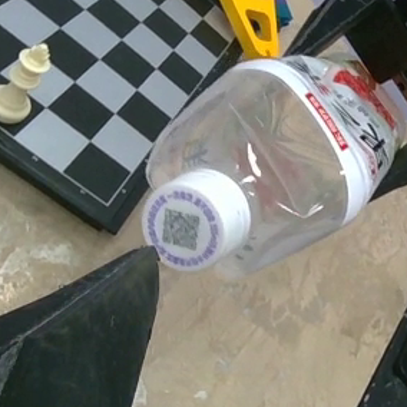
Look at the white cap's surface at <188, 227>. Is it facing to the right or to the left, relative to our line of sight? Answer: To the left
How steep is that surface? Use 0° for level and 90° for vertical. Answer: 72 degrees
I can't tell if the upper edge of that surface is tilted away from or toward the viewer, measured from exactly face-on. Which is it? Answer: Toward the viewer
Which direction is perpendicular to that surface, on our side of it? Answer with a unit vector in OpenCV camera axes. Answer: x=-0.42, y=0.21, z=-0.88
